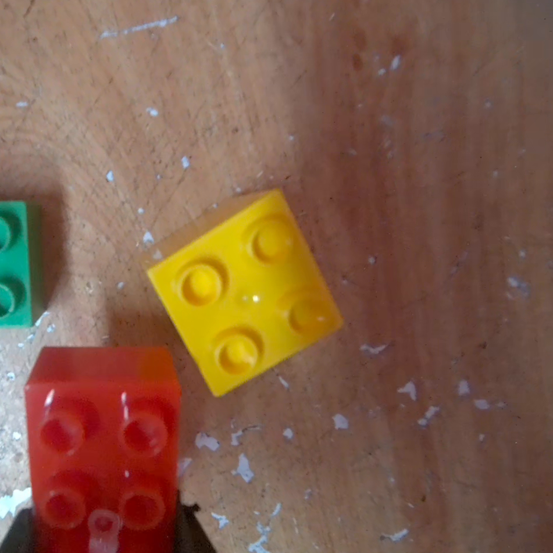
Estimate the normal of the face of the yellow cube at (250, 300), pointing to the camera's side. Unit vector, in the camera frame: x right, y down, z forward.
[0.34, 0.08, -0.94]
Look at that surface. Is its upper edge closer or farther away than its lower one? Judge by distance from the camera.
closer
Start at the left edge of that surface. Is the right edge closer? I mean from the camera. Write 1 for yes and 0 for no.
0
